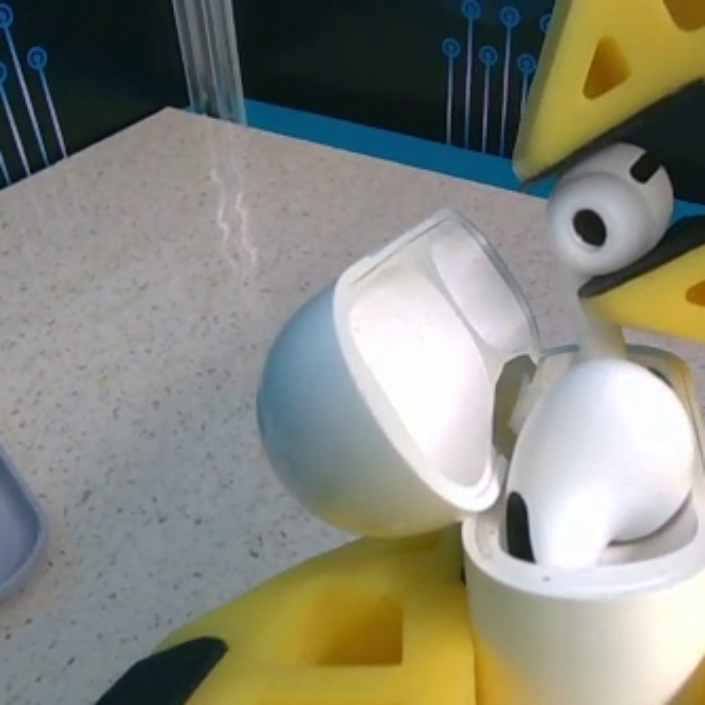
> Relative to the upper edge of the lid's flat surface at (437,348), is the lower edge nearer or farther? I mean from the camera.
nearer
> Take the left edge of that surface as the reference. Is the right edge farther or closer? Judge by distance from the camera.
farther
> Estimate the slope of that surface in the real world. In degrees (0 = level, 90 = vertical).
52°
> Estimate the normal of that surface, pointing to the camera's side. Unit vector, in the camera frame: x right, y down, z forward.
[0.74, -0.44, -0.52]
